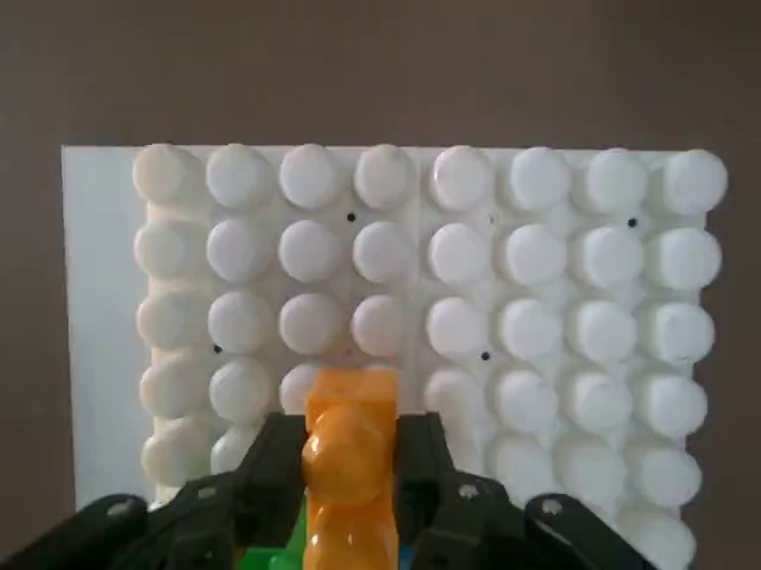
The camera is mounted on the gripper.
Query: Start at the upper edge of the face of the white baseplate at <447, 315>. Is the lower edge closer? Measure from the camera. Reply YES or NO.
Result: NO
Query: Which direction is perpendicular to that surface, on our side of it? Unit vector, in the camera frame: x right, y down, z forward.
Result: (-0.05, 0.09, -0.99)
